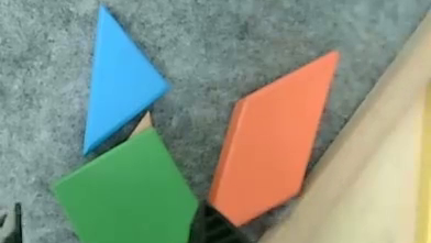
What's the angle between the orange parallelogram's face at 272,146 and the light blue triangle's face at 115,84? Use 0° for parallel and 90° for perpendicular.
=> 2°
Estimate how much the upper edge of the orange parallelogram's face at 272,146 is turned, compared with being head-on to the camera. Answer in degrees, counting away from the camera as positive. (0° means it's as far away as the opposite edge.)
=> 0
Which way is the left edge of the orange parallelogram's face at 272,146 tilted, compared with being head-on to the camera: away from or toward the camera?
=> toward
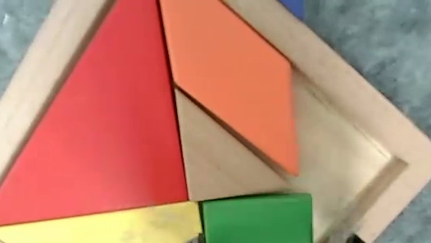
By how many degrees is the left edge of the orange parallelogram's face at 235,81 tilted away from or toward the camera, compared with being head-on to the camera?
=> toward by 5°
